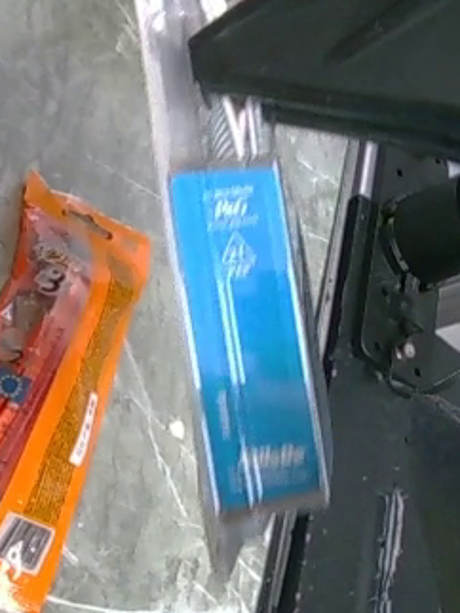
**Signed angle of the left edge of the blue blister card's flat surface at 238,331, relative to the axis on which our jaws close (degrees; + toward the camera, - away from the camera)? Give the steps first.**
Normal (right, down, forward): (0.06, -0.09, -0.99)
Line between the fingertips: (1.00, 0.01, 0.01)
Result: 3

